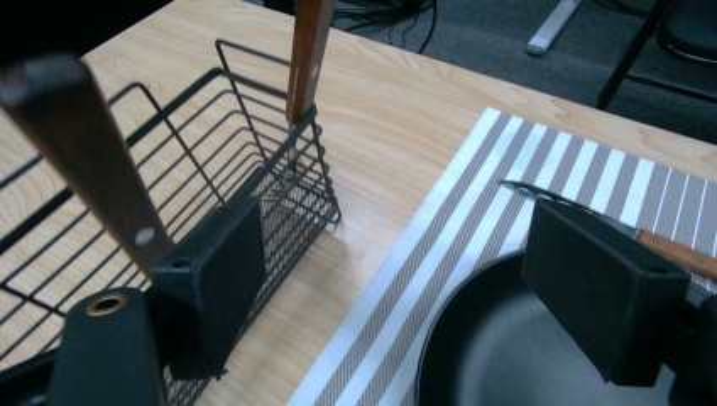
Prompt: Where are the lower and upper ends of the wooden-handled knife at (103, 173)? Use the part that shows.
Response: (164, 265) and (26, 61)

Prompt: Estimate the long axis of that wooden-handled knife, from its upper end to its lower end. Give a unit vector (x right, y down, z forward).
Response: [-0.18, 0.52, 0.83]

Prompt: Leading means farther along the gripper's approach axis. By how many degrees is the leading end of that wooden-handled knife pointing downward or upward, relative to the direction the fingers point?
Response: 50 deg down

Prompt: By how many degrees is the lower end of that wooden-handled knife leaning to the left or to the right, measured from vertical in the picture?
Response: 34 deg right

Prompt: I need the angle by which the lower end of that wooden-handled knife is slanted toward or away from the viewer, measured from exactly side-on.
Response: 53 deg away

